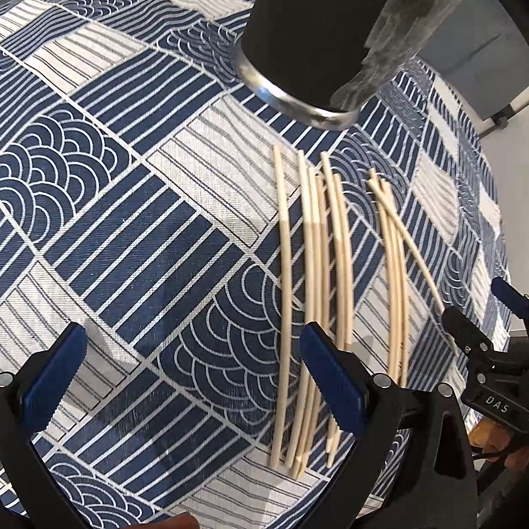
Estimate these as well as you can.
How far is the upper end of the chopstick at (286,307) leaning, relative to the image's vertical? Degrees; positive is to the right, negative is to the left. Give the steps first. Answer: Ends: upper (275,144); lower (272,468)
Result: 1
